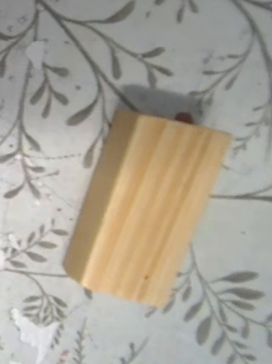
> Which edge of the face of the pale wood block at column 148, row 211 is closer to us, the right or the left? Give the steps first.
Normal (right, down, forward): [0.50, 0.25, -0.83]
Result: left
